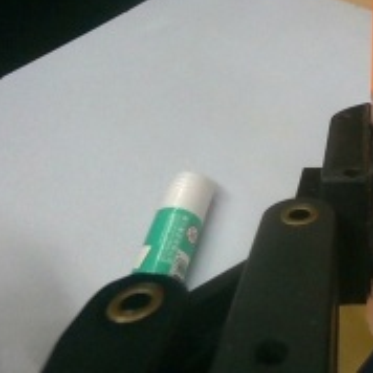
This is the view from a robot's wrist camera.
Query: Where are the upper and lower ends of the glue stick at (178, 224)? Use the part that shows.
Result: (198, 175) and (157, 278)
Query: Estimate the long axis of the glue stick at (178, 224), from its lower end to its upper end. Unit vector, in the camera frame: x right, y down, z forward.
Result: x=0.29, y=-0.80, z=0.53
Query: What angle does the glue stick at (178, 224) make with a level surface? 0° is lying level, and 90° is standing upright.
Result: 0 deg
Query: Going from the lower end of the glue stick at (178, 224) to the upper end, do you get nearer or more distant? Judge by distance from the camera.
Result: More distant
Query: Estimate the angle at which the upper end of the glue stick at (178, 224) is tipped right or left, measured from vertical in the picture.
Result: Right by 22 deg
